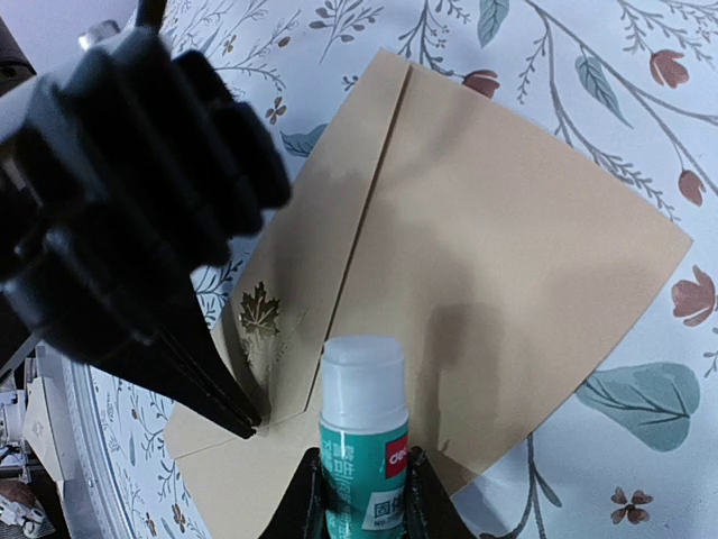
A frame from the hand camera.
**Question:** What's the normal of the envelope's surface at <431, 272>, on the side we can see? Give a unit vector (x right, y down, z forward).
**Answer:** [-0.59, -0.10, -0.80]

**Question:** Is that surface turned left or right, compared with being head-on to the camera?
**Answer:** Left.

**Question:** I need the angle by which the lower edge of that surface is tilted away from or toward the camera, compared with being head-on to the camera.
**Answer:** Toward by 6 degrees.

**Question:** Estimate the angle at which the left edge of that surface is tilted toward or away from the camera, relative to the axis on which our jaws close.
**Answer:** Away by 35 degrees.

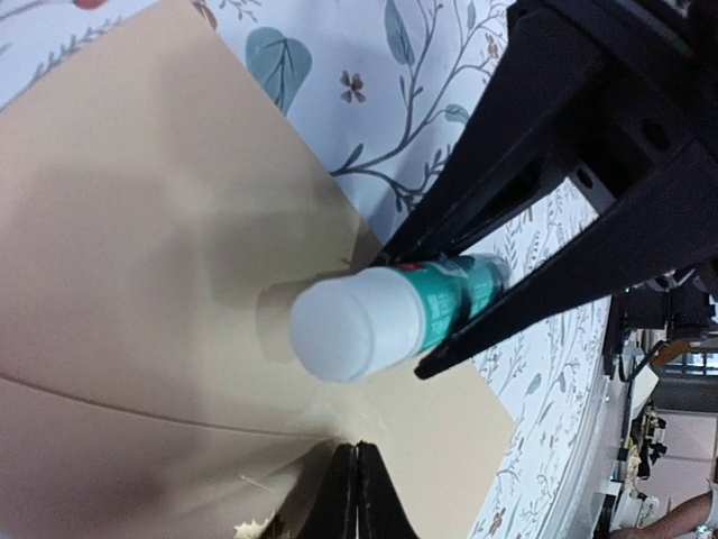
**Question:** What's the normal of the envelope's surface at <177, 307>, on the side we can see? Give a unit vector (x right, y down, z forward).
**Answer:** [0.69, -0.02, -0.72]

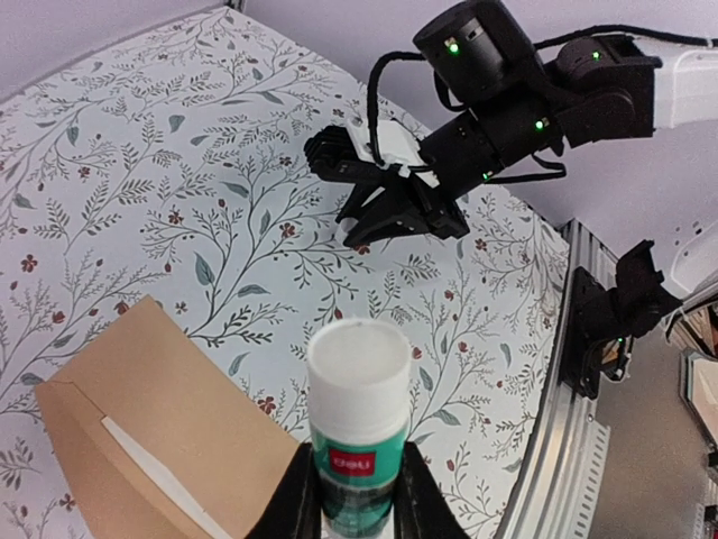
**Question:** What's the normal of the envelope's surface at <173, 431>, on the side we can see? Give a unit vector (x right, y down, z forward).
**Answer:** [0.37, -0.48, -0.79]

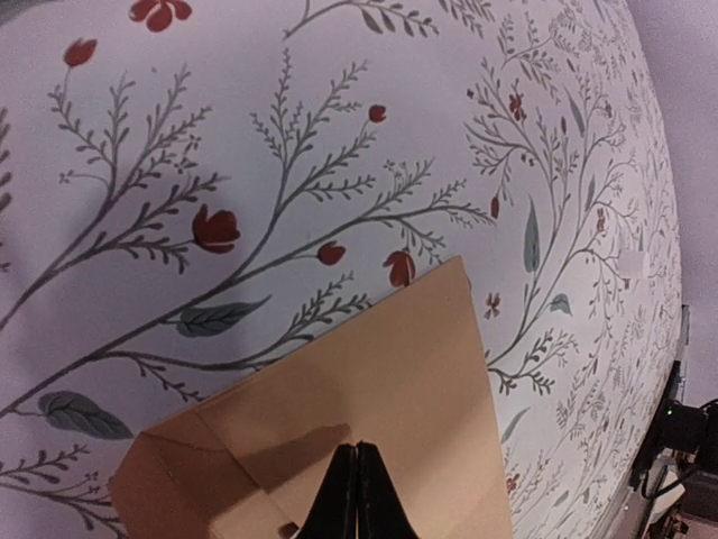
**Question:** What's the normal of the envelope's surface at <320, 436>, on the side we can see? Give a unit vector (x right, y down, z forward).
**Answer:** [0.56, 0.04, -0.83]

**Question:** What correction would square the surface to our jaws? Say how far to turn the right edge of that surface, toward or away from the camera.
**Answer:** Turn it toward the camera by 34 degrees.

